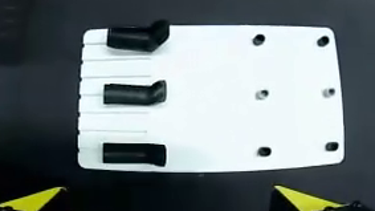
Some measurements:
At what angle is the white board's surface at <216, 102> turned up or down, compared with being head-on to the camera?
up by 7 degrees
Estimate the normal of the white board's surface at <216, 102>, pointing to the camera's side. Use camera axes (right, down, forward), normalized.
[-0.02, -0.12, -0.99]
